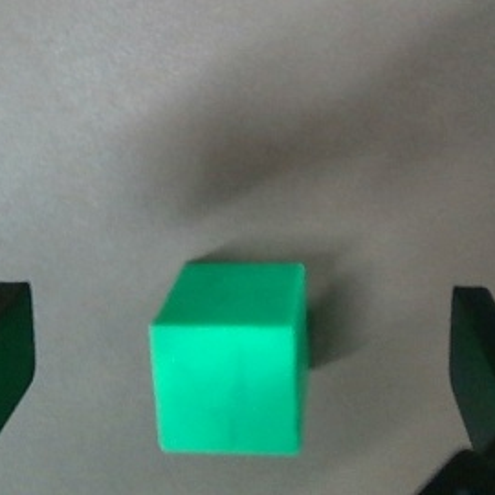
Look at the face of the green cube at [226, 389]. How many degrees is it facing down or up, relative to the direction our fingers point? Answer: 2 degrees down
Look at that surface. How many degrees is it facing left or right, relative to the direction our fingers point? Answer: 7 degrees left
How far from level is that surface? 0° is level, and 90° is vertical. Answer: 2 degrees
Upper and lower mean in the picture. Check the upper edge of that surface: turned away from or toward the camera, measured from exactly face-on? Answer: toward the camera
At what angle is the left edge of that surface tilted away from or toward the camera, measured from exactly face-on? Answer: 13 degrees away from the camera
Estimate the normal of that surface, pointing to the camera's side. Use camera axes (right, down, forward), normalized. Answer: x=-0.18, y=0.36, z=-0.92
